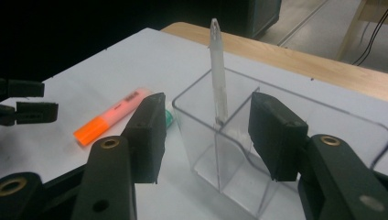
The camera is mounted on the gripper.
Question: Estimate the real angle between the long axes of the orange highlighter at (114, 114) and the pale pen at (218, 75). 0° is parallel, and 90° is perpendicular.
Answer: 68°

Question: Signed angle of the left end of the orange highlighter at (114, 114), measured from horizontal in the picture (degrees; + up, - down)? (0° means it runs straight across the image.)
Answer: -37

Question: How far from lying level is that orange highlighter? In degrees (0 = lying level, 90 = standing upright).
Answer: 1°

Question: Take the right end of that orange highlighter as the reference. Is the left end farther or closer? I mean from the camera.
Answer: closer

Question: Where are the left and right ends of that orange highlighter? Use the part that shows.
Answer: (77, 141) and (147, 89)

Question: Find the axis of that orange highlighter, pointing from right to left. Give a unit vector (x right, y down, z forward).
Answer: (-0.64, 0.60, -0.48)

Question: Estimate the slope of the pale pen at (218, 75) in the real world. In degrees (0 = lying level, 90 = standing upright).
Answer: 61°

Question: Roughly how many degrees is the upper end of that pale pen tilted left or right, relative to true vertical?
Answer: 3° left

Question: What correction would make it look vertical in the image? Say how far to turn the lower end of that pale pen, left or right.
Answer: turn it 4° left

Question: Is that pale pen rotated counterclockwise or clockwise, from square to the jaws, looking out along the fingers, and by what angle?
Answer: 7° counterclockwise

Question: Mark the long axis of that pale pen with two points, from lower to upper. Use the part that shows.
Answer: (222, 127) and (214, 18)

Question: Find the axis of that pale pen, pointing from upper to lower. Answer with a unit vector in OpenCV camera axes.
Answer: (0.11, 0.96, 0.28)

